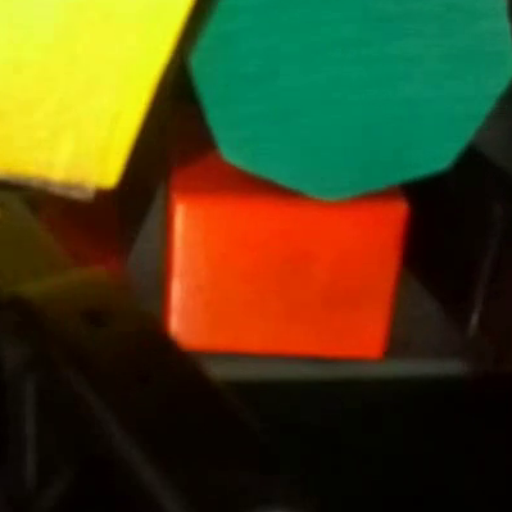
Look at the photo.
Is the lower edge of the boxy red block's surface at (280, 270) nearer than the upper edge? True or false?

False.

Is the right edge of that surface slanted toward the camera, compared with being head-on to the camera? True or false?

False.

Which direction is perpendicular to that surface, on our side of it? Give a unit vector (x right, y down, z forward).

x=0.11, y=0.44, z=-0.89

